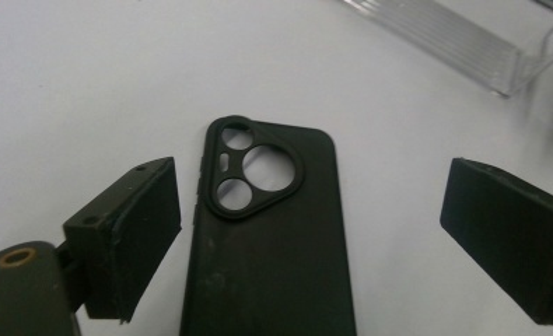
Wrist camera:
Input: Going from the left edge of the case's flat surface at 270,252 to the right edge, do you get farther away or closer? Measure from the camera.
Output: farther away
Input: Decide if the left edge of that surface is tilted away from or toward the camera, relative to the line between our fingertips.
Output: toward
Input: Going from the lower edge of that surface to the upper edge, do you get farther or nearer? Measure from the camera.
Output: farther
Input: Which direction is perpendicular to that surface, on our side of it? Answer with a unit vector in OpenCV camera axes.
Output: (0.21, -0.47, -0.86)
